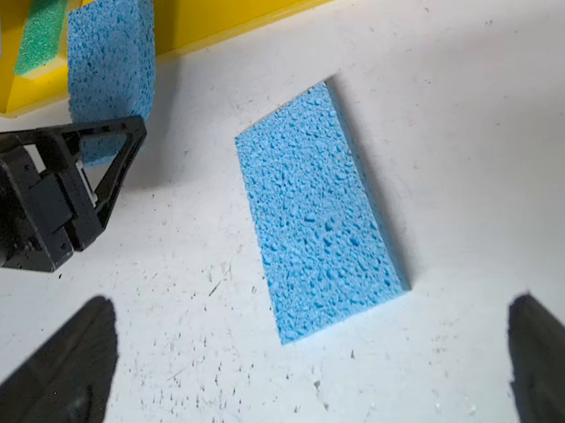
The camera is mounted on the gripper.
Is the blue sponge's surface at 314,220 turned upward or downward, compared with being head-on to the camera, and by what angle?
up by 6°
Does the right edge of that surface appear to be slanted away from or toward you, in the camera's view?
toward
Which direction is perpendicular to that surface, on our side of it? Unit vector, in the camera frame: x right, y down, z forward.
[-0.57, -0.11, -0.82]
